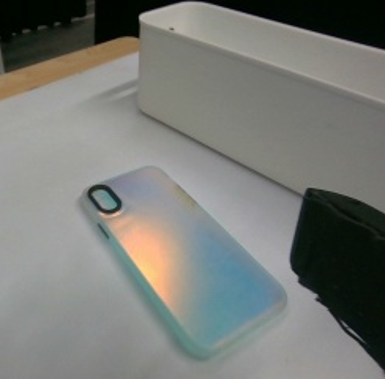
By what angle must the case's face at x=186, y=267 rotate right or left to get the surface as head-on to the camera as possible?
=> Turn it 15° left
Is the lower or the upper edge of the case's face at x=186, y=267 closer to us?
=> Lower
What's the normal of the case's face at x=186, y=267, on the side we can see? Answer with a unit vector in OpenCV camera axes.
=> (0.20, -0.73, -0.65)
